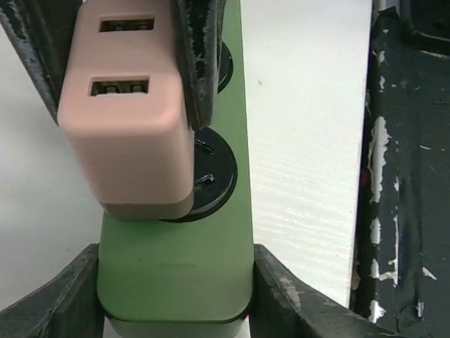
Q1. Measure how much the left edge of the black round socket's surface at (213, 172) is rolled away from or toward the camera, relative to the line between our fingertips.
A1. 0°.

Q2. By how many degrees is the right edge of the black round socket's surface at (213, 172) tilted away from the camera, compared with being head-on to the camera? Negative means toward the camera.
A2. 4

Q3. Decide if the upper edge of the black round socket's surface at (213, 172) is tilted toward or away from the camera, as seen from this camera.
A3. Away from the camera.

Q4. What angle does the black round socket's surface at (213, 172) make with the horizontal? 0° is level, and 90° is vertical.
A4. 3°.

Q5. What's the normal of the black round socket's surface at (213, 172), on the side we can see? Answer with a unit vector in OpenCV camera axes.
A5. x=0.09, y=-0.50, z=-0.86

